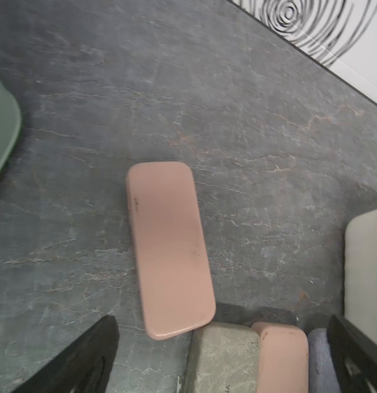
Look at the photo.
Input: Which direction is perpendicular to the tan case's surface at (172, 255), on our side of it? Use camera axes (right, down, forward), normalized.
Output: x=0.21, y=-0.27, z=-0.94
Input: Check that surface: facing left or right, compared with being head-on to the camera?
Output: Right.
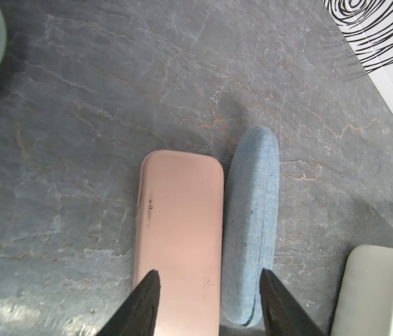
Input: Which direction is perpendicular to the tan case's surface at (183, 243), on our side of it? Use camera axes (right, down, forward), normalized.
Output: x=0.37, y=-0.08, z=-0.93
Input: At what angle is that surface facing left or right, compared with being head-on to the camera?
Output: Right by 19°.
